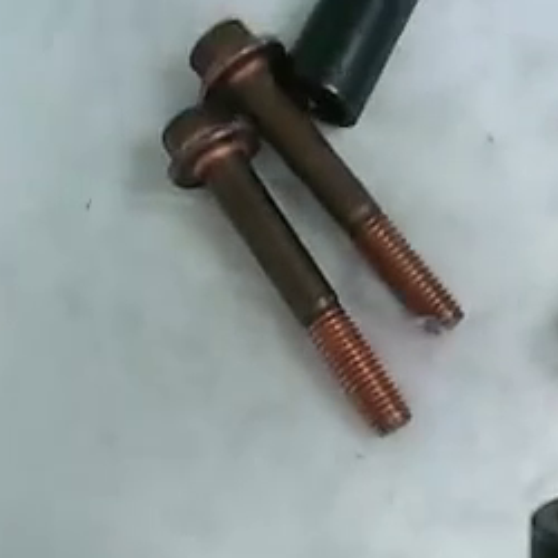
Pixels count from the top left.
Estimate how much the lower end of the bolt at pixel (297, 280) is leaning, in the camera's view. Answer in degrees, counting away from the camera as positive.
-18
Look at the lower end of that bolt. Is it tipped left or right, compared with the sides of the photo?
Right
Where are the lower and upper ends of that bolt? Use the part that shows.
(396, 429) and (185, 111)
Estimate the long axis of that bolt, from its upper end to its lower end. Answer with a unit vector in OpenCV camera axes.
x=0.50, y=0.81, z=-0.30
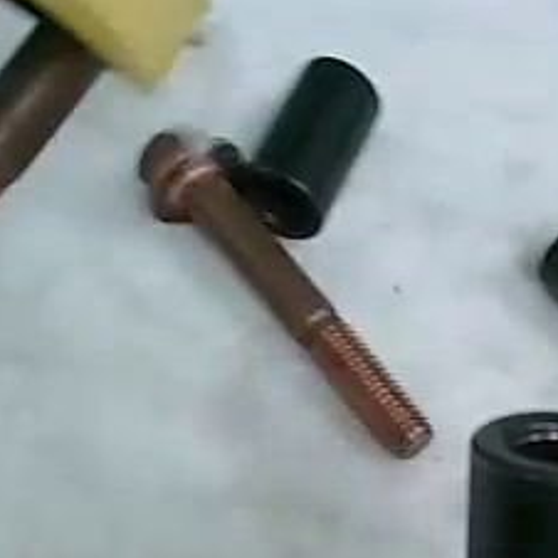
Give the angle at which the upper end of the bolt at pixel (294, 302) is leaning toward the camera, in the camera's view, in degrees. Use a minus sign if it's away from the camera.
-28
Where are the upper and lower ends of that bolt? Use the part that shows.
(150, 139) and (424, 448)
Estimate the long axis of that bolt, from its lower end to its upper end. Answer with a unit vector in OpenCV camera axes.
x=-0.57, y=-0.67, z=0.48
